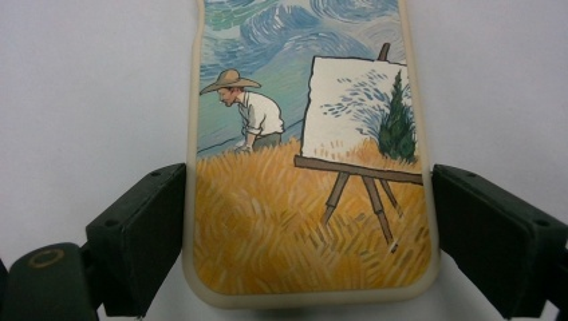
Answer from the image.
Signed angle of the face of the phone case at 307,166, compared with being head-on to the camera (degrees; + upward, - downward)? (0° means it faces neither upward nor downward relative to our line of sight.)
11

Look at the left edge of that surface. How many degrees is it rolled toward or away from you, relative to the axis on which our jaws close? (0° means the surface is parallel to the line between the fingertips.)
1° away from me

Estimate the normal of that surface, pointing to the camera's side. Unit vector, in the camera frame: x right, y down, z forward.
(-0.01, -0.21, -0.98)

